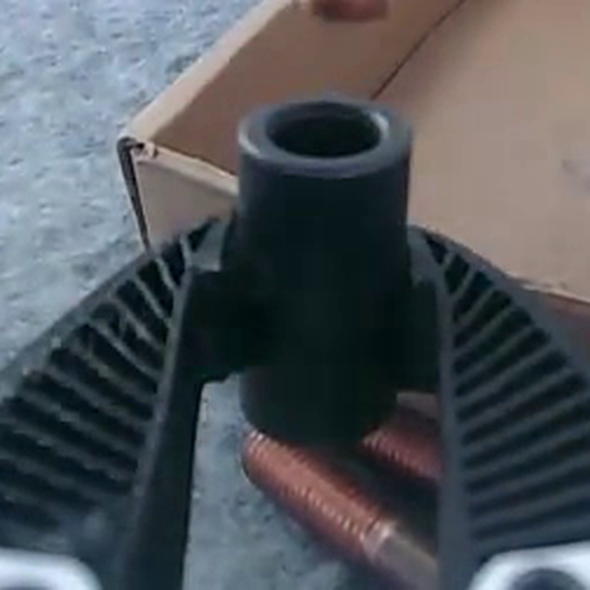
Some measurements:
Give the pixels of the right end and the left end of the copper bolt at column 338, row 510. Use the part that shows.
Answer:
column 439, row 577 and column 241, row 445
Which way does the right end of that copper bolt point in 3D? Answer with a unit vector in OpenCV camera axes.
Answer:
[0.69, 0.34, -0.64]
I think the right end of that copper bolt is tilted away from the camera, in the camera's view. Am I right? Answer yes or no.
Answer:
no
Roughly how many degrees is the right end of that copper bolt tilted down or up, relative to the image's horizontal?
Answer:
down by 34 deg
